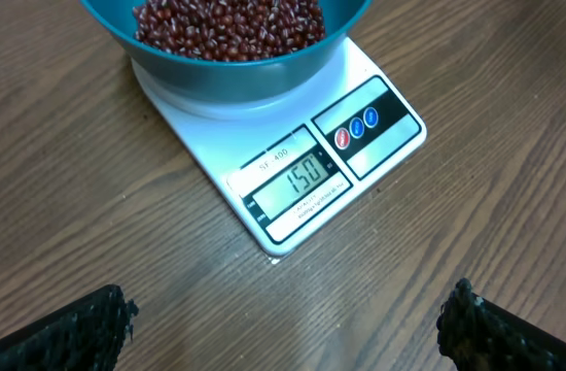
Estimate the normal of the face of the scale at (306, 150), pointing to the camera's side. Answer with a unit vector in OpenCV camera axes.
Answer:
x=0.12, y=-0.24, z=-0.96
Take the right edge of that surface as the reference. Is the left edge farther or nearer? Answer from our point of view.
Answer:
Nearer
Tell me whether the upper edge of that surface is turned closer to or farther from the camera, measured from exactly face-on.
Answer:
Farther
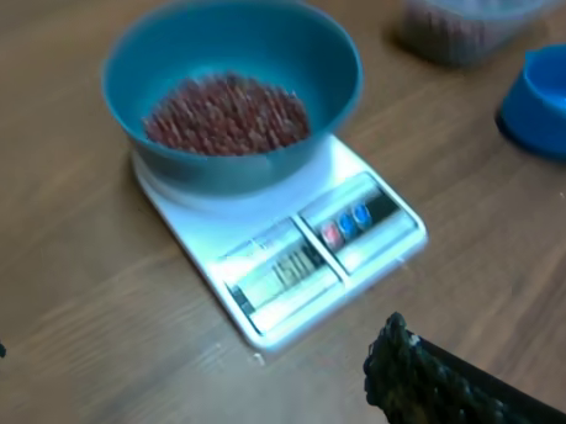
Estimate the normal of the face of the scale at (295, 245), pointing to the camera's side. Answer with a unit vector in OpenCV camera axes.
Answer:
x=0.18, y=-0.46, z=-0.87
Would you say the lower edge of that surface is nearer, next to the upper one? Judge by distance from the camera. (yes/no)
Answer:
Yes
